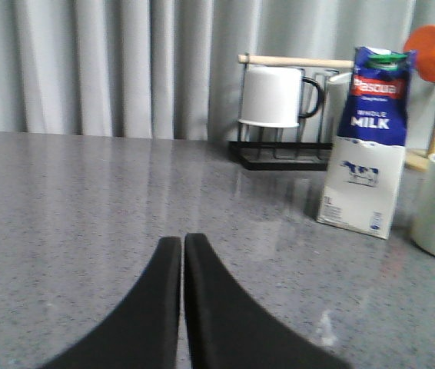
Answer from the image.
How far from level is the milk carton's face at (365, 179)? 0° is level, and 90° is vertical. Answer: 88°.
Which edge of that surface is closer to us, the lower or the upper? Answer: The upper edge.
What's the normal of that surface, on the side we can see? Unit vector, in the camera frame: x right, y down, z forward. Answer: [-0.35, 0.35, -0.87]
